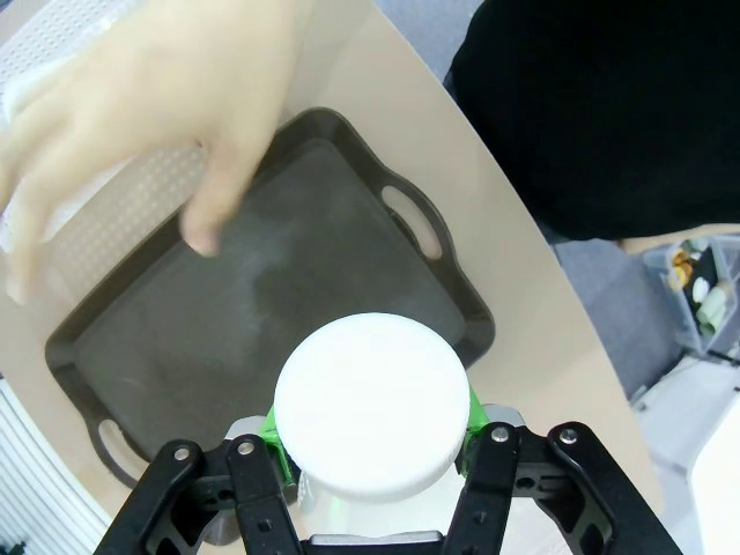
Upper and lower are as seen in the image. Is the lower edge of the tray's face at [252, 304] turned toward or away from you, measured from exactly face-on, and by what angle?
away by 7 deg
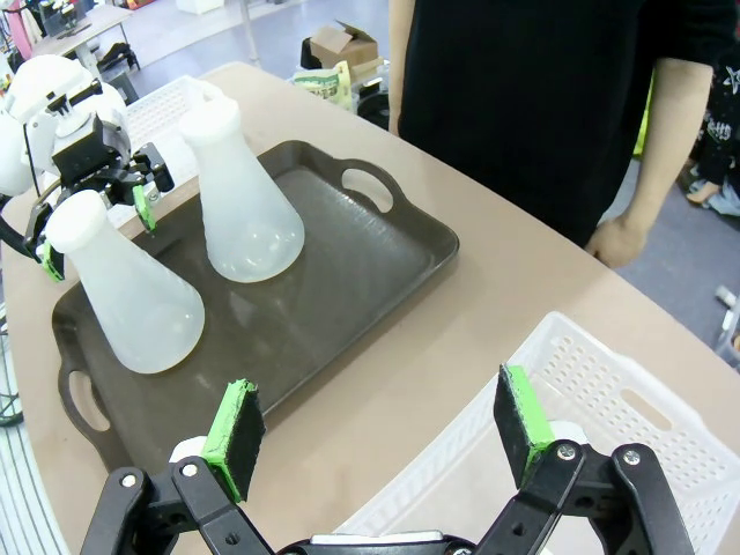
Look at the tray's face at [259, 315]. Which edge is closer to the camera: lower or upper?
lower
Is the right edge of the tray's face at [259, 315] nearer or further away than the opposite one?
nearer
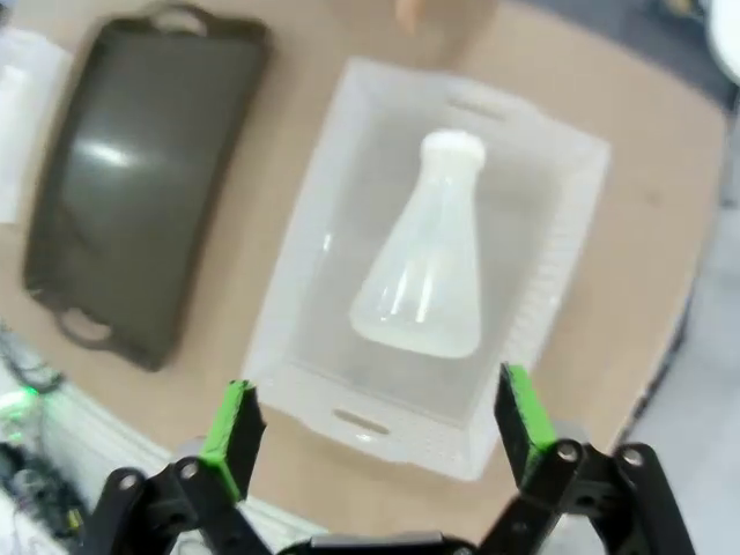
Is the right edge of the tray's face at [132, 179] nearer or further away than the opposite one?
nearer
